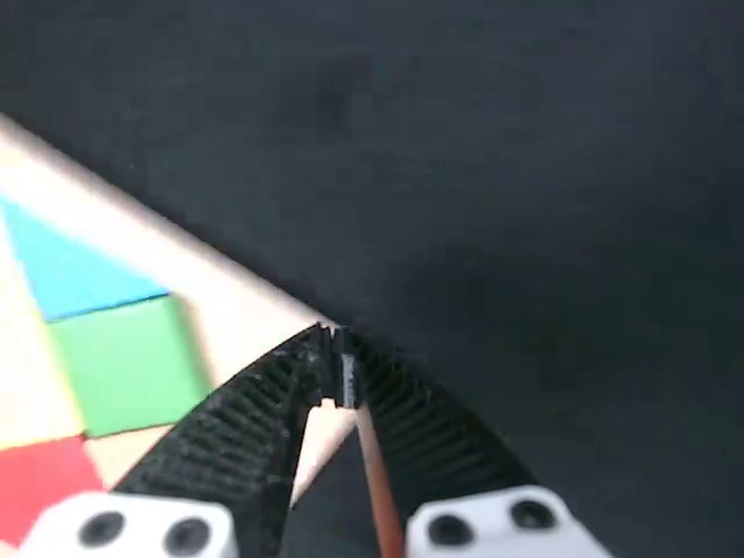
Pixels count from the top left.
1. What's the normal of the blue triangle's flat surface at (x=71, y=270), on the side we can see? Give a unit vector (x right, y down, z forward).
(-0.01, 0.29, -0.96)
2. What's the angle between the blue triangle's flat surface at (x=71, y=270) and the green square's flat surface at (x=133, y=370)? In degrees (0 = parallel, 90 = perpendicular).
1°
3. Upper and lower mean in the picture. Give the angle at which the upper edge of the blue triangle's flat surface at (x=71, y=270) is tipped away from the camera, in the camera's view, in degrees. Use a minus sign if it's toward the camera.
-19
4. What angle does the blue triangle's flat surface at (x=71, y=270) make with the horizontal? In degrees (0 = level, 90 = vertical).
2°
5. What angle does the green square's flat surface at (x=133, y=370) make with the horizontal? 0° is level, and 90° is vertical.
1°
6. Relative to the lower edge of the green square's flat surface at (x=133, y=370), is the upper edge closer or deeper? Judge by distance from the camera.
closer
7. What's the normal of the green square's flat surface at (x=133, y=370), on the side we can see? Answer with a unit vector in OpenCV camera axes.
(0.00, 0.32, -0.95)
